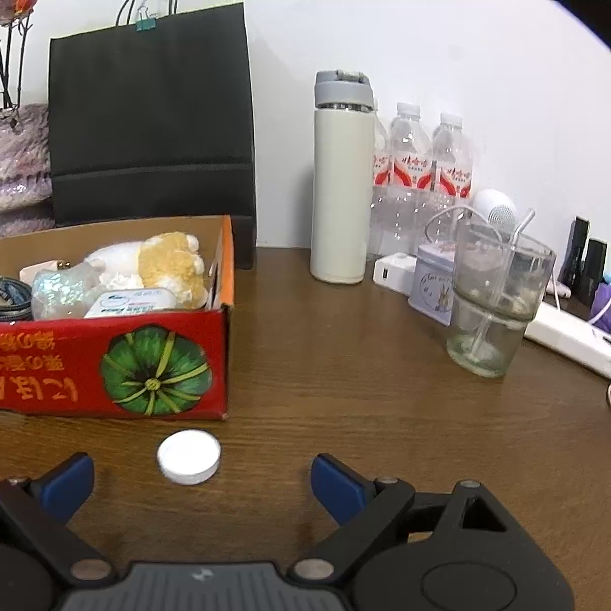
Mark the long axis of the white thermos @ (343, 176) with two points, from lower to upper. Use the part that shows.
(333, 284) and (346, 70)
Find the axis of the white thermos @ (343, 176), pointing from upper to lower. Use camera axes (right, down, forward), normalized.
(-0.11, 0.91, 0.39)
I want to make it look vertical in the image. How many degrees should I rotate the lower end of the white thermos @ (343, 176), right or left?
turn it right by 3 degrees
